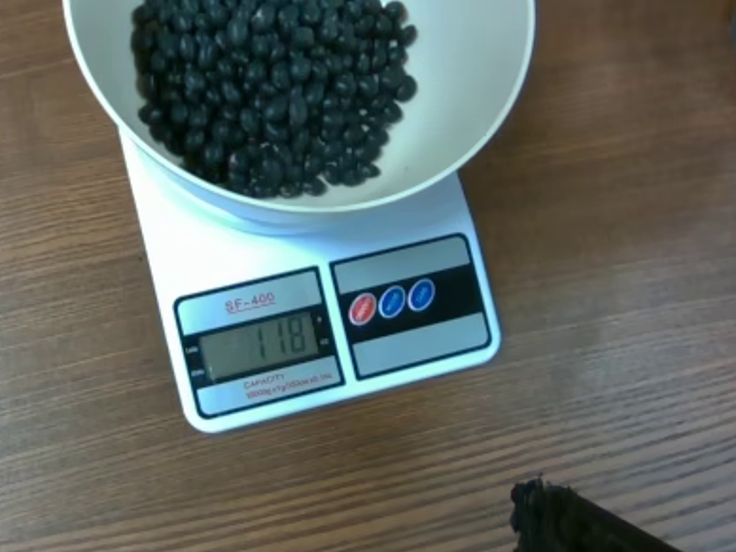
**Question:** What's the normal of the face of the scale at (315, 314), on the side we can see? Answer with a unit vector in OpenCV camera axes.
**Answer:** (0.28, -0.11, -0.95)

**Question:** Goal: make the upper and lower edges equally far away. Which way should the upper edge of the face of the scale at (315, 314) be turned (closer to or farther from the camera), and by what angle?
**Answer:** turn it closer to the camera by 3°

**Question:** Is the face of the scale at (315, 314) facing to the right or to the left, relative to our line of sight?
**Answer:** right

